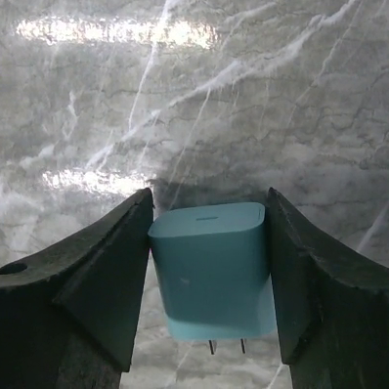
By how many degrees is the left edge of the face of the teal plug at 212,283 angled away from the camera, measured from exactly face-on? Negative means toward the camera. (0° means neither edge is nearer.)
7
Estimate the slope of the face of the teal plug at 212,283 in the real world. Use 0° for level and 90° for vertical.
2 degrees.
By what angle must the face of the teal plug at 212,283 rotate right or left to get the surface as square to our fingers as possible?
Turn it 5 degrees right.
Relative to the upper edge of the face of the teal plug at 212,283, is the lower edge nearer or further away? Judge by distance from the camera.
Further away.
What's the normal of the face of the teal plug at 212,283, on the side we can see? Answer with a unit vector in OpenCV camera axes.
[-0.16, 0.32, -0.94]
